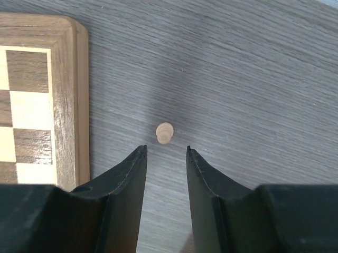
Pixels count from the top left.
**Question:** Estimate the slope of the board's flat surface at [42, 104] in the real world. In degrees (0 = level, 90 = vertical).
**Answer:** 1°

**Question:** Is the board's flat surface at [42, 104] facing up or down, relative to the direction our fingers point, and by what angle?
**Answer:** up by 39°

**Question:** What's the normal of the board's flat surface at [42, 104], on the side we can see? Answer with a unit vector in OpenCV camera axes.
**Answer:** x=-0.01, y=0.20, z=-0.98

